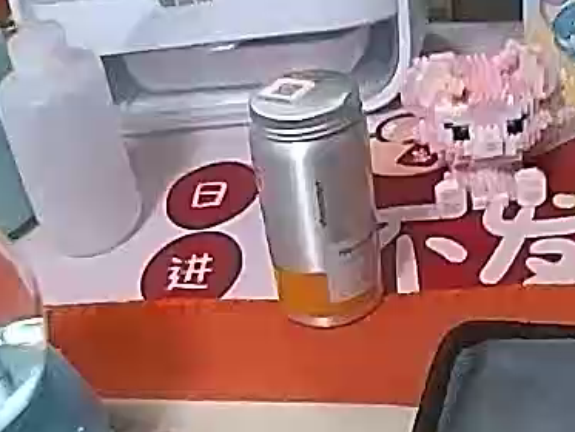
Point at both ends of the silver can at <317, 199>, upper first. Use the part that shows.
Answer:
<297, 72> and <339, 325>
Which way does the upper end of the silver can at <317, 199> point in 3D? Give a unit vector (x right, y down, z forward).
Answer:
[-0.17, -0.86, -0.47]
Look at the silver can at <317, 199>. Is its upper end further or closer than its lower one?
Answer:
closer
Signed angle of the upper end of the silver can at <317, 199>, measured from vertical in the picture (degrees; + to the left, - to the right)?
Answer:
9
